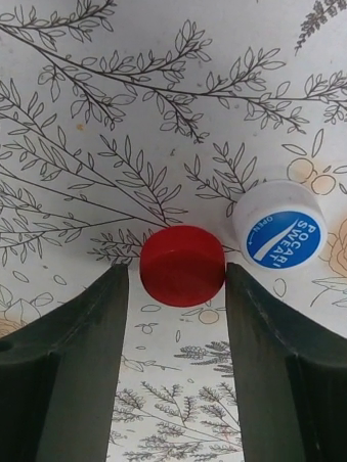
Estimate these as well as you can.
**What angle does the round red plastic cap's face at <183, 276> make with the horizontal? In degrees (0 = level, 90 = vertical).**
12°.

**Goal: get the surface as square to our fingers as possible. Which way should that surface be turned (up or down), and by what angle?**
Turn it 26° down.

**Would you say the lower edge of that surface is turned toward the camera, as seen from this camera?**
No.

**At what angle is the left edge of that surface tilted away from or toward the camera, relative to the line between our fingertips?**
4° toward the camera.

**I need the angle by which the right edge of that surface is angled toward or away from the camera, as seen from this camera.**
5° away from the camera.

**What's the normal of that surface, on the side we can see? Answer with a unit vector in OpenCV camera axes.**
[0.05, 0.43, -0.90]

